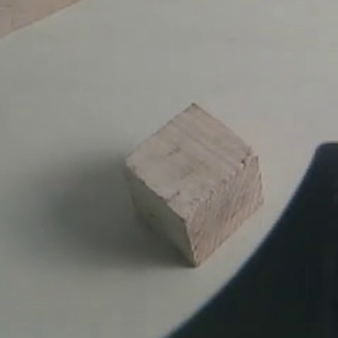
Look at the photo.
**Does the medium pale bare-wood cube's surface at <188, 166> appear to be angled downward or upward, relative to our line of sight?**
up

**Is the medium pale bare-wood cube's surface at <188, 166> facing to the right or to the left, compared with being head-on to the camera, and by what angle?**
9 degrees left

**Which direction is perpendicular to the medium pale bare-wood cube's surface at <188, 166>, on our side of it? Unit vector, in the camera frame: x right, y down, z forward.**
(-0.15, -0.55, -0.82)

